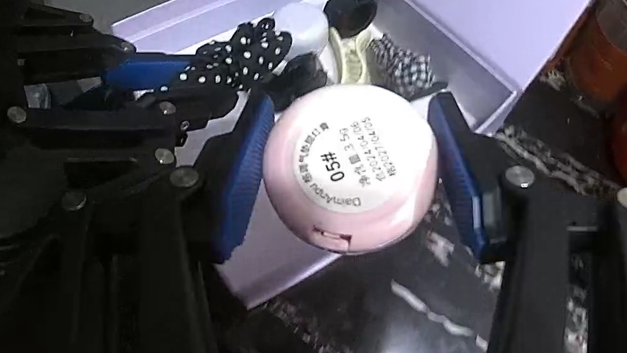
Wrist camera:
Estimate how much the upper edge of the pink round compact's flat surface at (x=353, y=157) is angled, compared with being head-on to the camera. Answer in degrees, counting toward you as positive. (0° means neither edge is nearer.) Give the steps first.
Normal (right, down, forward): x=-0.14, y=-0.26, z=-0.96
Result: -18
